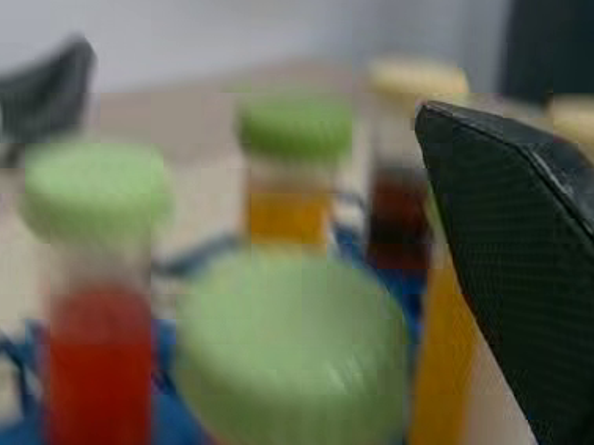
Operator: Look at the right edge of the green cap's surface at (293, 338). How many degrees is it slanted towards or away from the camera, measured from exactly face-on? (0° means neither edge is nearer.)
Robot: 7 deg away from the camera.
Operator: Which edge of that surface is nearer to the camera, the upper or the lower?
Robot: The lower edge.
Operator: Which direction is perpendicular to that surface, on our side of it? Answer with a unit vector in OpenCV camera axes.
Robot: (0.08, -0.85, -0.53)
